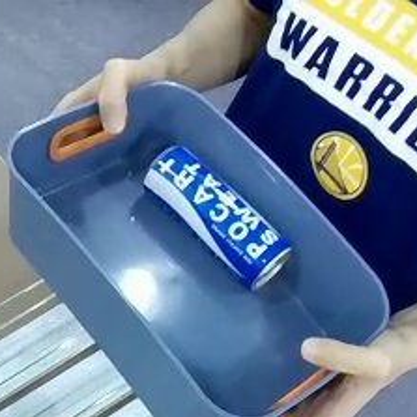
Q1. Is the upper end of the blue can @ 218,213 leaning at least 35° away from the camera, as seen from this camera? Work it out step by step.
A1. Ends: upper 160,155; lower 274,274
Axis, lower to upper (right, down, forward): (-0.66, -0.70, 0.28)
Result: No

